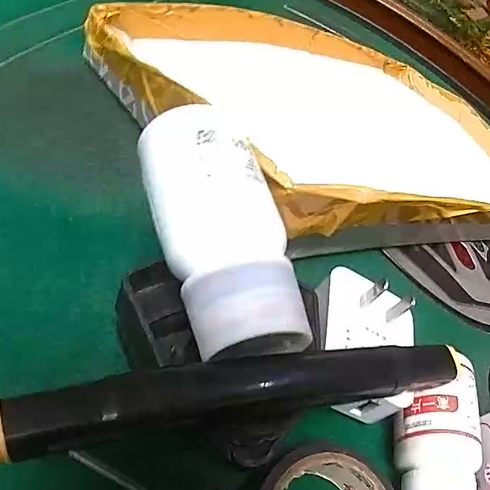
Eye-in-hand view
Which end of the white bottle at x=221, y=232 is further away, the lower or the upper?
Upper.
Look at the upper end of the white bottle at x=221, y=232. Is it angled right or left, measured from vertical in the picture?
Left.
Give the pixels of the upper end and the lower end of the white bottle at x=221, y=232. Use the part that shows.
x=178, y=107 and x=258, y=361
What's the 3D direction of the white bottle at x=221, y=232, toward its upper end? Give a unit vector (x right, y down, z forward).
(-0.25, -0.86, 0.44)
